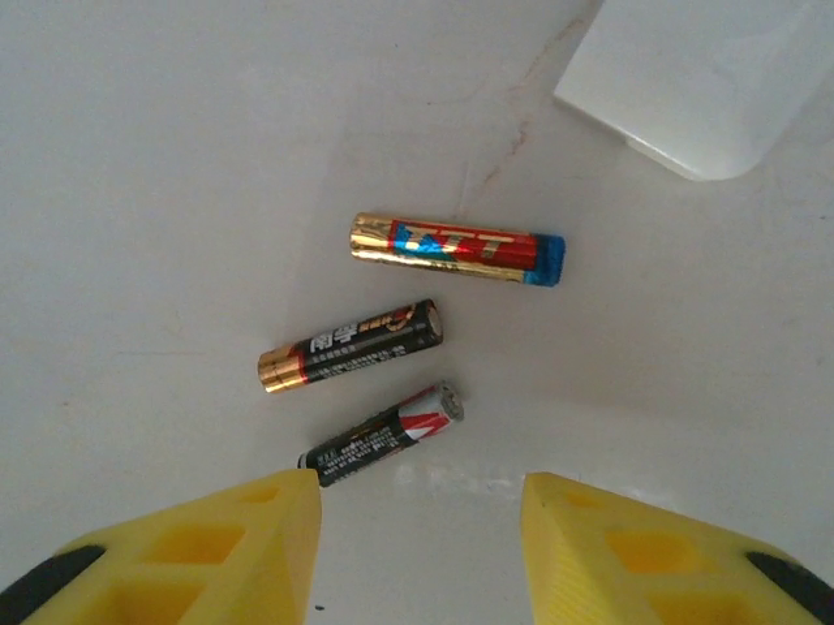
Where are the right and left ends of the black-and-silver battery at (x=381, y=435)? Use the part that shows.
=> (x=457, y=395) and (x=302, y=477)
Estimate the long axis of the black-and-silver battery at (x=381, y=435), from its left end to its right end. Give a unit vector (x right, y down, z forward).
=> [0.81, -0.49, -0.32]
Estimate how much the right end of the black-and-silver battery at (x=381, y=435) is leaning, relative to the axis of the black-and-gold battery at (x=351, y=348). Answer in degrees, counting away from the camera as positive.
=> -4
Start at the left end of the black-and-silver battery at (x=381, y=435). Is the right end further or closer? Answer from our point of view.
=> closer
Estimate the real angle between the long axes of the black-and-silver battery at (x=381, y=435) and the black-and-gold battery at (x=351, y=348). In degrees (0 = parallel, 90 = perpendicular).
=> 13 degrees
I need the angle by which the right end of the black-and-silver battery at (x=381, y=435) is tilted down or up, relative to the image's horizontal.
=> up by 28 degrees
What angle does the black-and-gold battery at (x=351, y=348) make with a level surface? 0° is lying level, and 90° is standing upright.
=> 0 degrees
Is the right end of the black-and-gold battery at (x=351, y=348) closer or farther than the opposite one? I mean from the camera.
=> closer
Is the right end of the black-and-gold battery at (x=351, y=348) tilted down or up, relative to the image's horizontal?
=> up
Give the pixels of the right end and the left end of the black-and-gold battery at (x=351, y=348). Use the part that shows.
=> (x=440, y=320) and (x=258, y=377)
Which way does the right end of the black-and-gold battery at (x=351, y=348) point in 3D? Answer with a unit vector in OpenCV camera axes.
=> [0.91, -0.29, -0.30]
